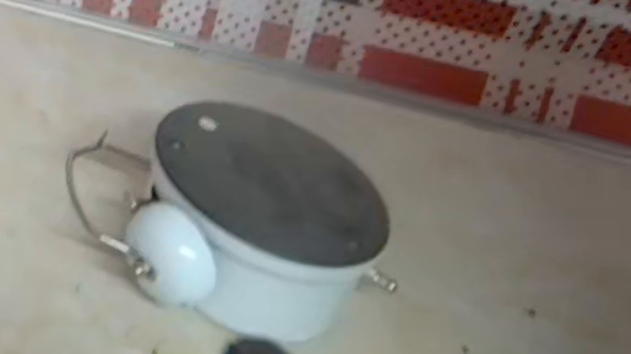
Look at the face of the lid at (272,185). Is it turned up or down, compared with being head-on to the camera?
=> Up
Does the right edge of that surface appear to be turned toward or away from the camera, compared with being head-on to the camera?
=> Away from the camera
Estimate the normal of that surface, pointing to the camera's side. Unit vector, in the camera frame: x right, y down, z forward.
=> x=0.36, y=-0.74, z=-0.57
